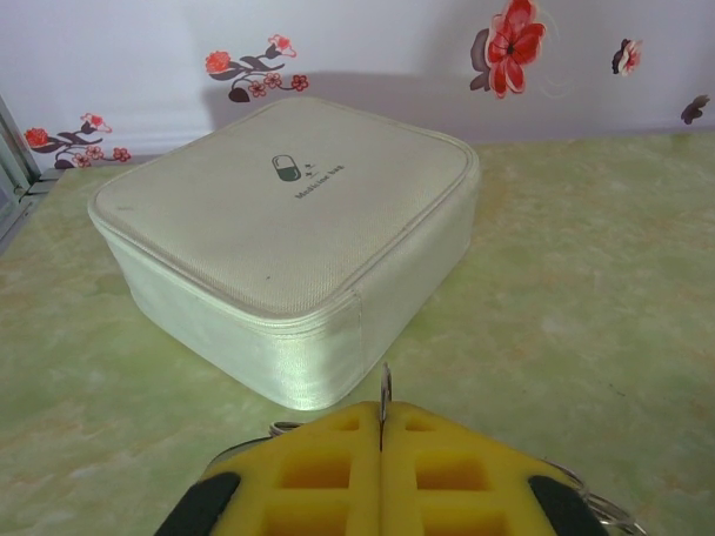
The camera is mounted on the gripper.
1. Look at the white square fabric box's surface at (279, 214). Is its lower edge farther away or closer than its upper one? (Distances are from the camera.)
Closer.
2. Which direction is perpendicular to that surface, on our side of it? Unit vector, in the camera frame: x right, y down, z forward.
[0.00, -0.72, -0.69]
